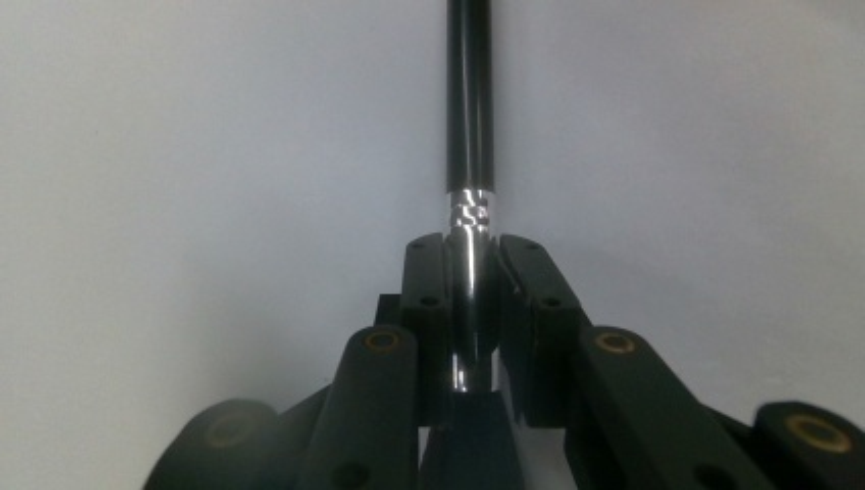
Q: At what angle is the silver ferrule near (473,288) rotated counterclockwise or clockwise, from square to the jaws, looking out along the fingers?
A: Counterclockwise by 2°
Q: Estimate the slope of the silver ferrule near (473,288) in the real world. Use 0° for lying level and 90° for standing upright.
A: 6°
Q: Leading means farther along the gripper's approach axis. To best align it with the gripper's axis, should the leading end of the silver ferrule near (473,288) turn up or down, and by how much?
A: Turn it down by 69°
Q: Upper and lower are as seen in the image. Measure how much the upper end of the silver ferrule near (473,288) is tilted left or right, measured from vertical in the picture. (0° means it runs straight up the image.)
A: Left by 2°
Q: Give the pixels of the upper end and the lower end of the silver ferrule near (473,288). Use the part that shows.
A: (469,190) and (476,391)
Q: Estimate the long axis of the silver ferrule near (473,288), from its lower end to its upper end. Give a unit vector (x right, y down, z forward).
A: (-0.03, -1.00, 0.05)
